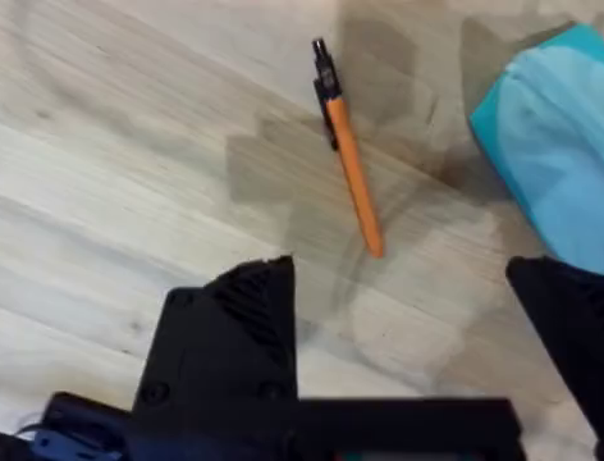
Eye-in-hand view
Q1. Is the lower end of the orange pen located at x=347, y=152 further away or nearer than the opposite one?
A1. further away

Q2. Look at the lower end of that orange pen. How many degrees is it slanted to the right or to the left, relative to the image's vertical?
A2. 16 degrees to the right

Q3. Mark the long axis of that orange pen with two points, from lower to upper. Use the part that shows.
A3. x=378, y=257 and x=314, y=39

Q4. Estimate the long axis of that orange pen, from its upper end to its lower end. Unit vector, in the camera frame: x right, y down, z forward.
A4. [0.31, 0.84, 0.44]

